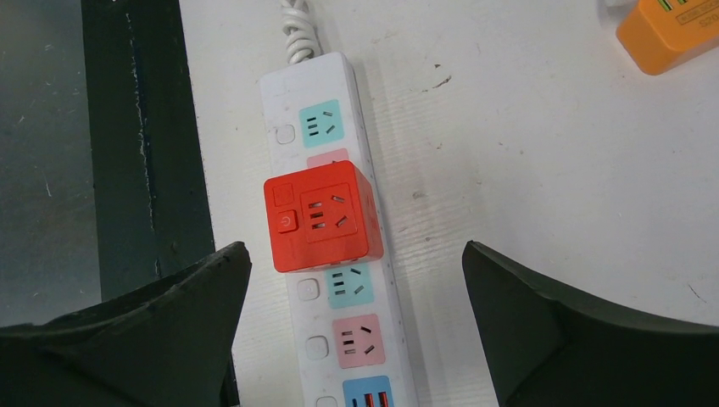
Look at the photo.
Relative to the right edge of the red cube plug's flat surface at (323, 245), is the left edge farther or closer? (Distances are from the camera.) farther
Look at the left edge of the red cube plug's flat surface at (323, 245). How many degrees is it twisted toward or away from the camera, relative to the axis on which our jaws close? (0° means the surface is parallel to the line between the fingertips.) away by 12 degrees
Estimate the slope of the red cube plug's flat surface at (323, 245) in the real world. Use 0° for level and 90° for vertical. 2 degrees
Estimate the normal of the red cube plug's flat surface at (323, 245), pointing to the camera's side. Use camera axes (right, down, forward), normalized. (-0.21, -0.17, -0.96)
